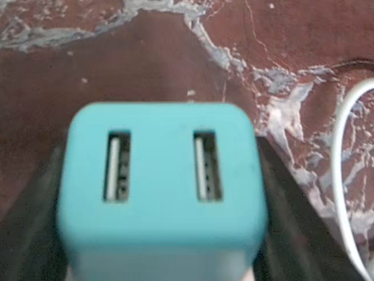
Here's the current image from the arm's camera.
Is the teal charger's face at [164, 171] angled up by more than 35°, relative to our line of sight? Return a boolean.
false
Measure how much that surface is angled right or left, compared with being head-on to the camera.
2° right
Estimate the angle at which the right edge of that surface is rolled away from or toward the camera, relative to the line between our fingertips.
2° away from the camera
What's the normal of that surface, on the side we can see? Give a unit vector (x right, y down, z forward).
(0.08, -0.37, -0.92)
